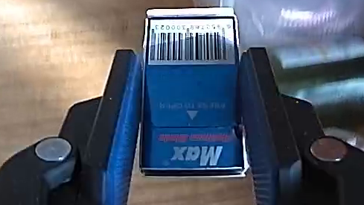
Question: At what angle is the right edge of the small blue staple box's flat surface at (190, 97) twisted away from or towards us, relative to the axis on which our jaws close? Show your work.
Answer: Normal (right, down, forward): [-0.04, -0.38, -0.92]
Line between the fingertips: [1.00, 0.01, -0.01]
Result: towards by 2°

